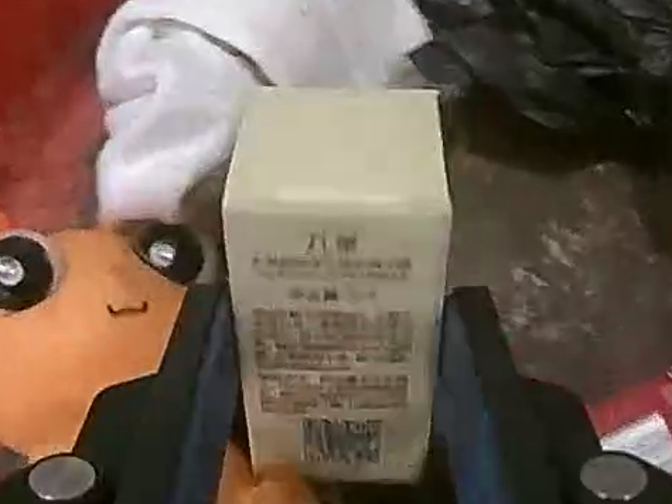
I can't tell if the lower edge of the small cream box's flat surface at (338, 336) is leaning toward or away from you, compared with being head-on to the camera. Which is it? away
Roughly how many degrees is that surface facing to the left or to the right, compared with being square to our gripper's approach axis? left by 3°
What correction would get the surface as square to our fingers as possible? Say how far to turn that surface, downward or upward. turn it up by 6°
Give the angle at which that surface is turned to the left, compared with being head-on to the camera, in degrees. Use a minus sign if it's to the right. 3
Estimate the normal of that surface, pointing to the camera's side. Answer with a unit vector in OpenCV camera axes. (-0.04, 0.53, -0.85)
